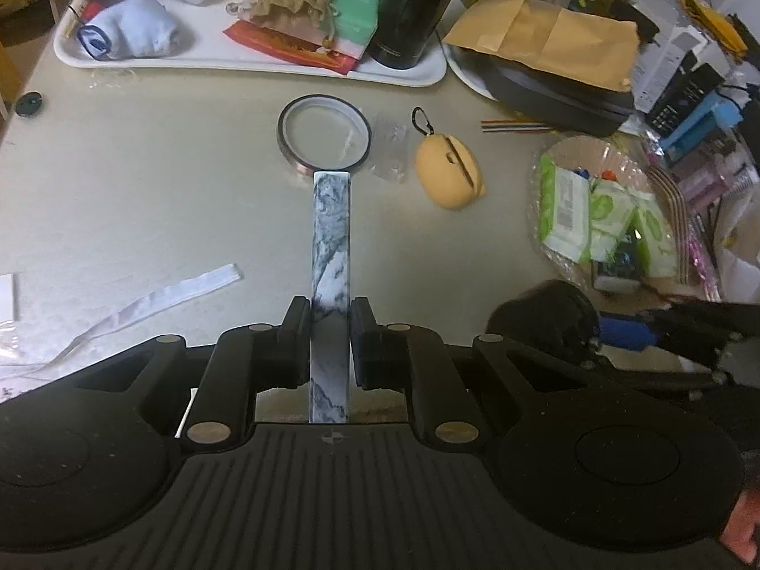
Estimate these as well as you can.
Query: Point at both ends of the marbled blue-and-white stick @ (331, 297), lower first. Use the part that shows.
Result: (329, 422) and (333, 172)
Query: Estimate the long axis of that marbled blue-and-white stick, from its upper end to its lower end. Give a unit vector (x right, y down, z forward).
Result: (0.02, 0.98, -0.17)
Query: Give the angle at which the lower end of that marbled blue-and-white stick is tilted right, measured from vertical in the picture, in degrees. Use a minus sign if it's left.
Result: -1
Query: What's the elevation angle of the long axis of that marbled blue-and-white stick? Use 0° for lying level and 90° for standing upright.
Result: 8°.
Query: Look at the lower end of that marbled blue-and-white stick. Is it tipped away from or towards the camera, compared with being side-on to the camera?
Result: Towards.
